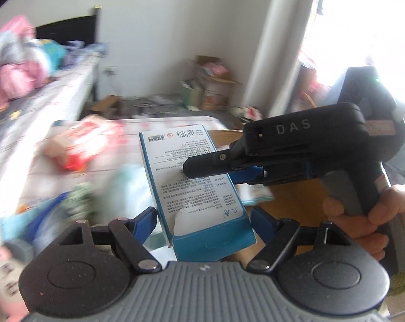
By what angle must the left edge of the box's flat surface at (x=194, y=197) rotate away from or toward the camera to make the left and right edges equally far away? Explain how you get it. Normal (right, down, forward): x=0.16, y=-0.50, z=-0.85
Result: Turn it 8 deg away from the camera
